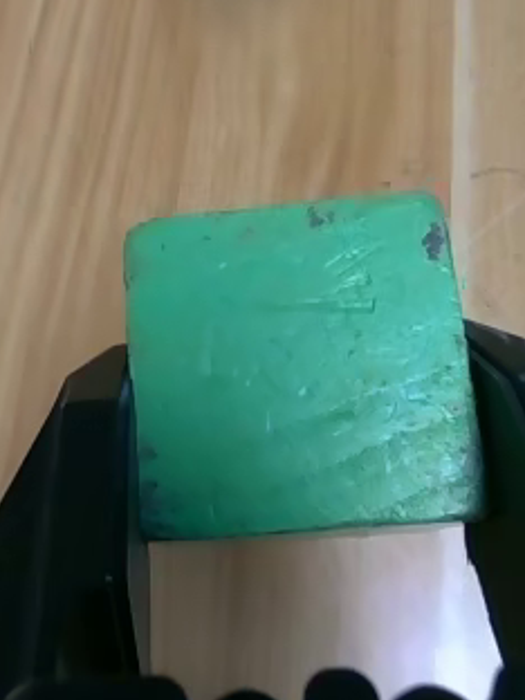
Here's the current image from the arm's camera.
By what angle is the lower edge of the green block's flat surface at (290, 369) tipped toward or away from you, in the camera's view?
toward by 13°
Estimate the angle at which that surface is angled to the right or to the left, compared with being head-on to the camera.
right by 2°
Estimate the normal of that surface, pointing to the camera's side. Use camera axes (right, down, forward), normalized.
[0.00, -0.24, -0.97]
